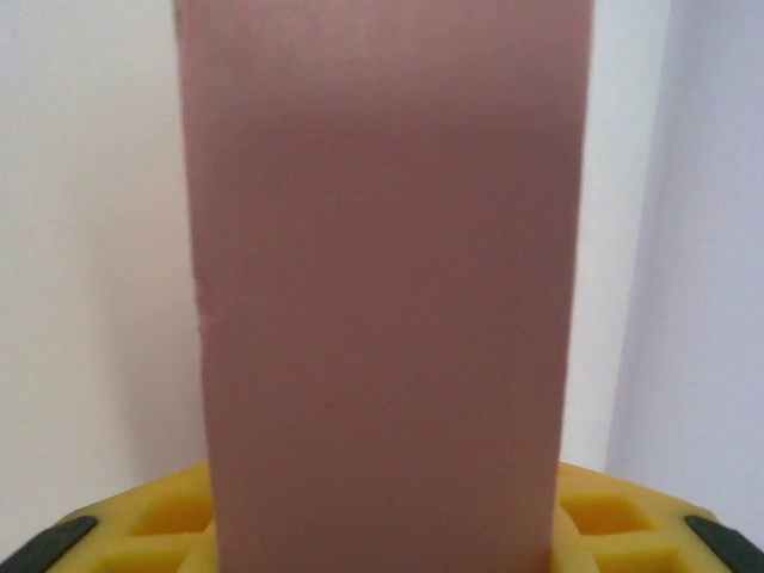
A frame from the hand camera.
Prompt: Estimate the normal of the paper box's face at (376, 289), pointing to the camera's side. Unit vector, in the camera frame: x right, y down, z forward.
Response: [0.06, 0.17, -0.98]

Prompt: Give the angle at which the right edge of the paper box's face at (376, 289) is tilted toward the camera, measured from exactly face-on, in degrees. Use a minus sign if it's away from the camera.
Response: -3

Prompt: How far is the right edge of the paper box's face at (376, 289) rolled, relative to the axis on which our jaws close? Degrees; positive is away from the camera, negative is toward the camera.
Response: 4

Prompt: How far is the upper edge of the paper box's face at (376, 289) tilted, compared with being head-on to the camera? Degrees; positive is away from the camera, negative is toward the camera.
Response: -10

